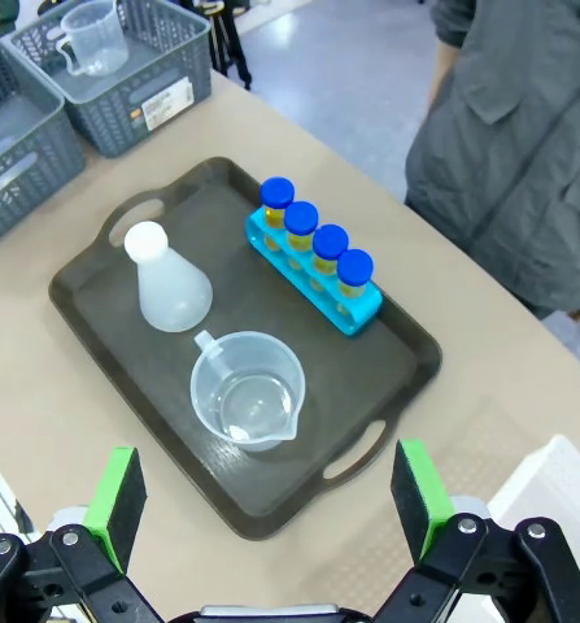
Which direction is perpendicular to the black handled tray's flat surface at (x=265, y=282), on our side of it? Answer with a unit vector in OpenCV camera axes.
[0.00, -0.39, -0.92]
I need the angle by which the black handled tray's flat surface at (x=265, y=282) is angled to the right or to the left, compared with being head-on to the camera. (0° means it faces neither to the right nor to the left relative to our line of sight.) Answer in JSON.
{"direction": "left", "degrees": 3}
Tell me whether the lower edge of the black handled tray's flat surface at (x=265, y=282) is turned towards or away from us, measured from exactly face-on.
towards
